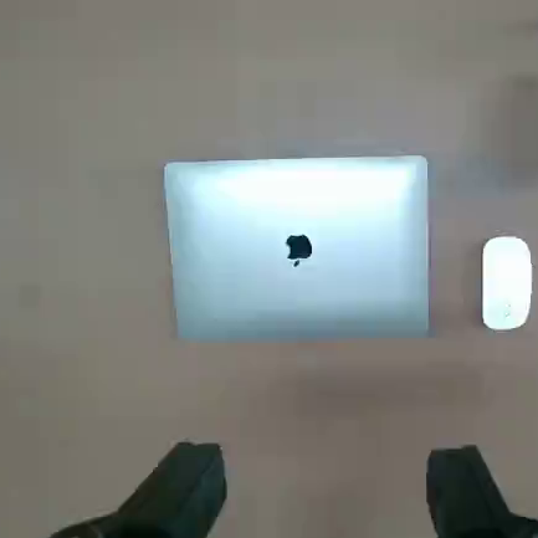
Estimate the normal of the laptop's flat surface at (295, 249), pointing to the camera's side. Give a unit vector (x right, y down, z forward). [-0.17, 0.10, -0.98]
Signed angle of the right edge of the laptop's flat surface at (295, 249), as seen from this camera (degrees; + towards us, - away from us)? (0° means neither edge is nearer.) 7
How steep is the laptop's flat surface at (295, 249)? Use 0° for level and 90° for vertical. 1°
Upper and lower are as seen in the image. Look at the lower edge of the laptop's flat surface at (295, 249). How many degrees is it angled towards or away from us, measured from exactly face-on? 3° away from us
